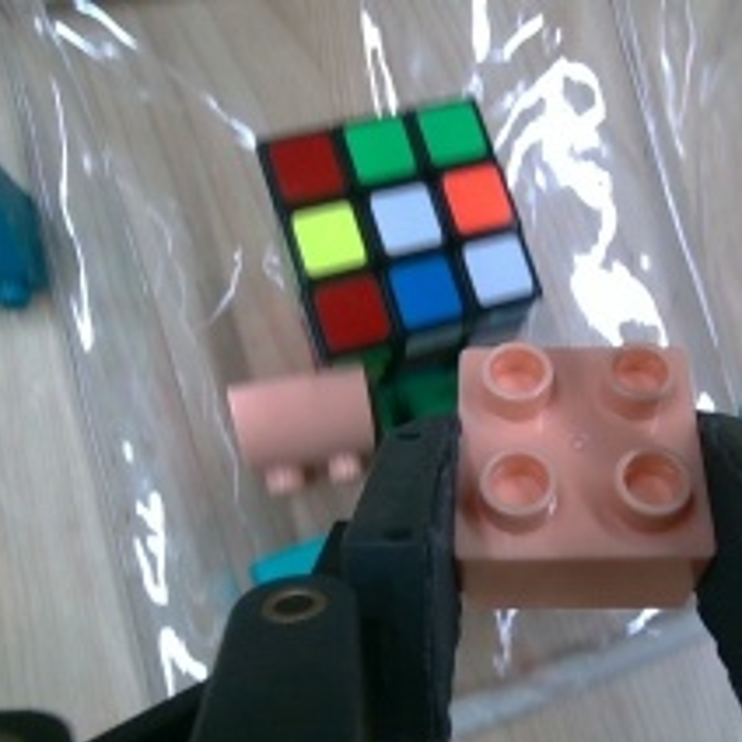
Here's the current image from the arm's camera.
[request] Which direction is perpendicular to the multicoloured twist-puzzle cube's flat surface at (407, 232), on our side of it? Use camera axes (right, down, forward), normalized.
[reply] [0.03, -0.20, -0.98]
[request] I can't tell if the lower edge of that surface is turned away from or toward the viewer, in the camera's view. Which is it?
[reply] toward
